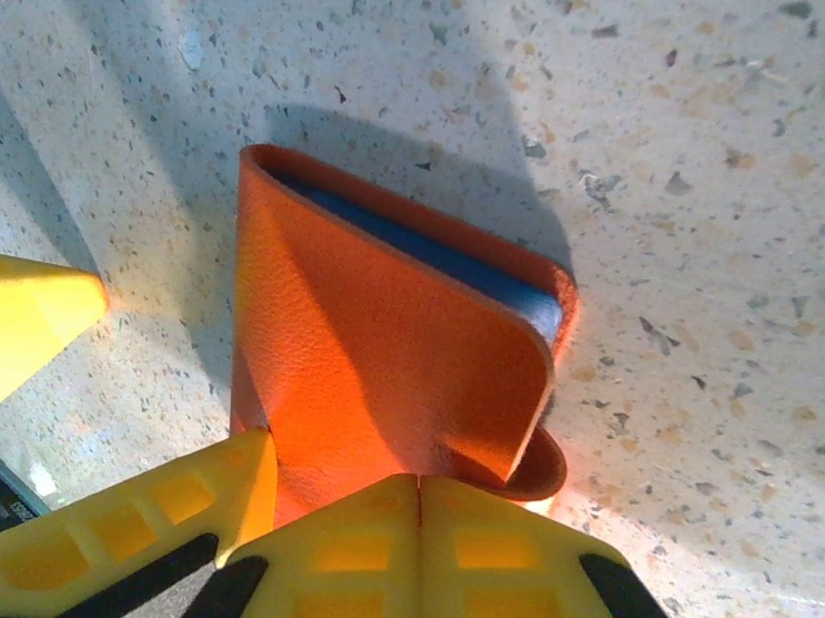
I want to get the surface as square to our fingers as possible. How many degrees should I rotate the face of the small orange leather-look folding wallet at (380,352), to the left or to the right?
Turn it 28° to the right.
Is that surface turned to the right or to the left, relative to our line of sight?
To the left.
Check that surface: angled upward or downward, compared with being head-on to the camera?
Downward.
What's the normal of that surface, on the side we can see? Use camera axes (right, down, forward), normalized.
(-0.48, 0.34, -0.81)
